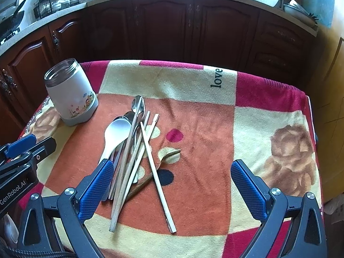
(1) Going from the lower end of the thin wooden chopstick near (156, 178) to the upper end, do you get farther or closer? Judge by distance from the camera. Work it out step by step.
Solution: Ends: upper (141, 122); lower (174, 232)
Axis, lower to upper (right, down, forward): x=-0.31, y=-0.81, z=0.51
Result: Farther
